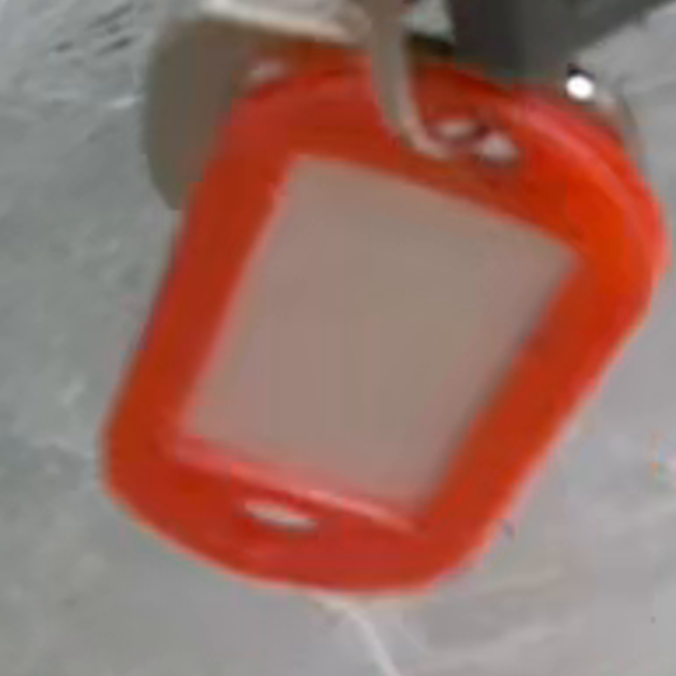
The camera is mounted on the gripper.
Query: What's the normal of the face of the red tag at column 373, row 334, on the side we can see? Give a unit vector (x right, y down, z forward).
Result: [-0.11, 0.66, -0.74]
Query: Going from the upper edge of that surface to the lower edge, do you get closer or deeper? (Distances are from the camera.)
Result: Deeper
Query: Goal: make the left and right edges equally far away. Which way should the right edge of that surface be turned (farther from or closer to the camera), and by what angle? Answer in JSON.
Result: {"turn": "farther", "degrees": 8}
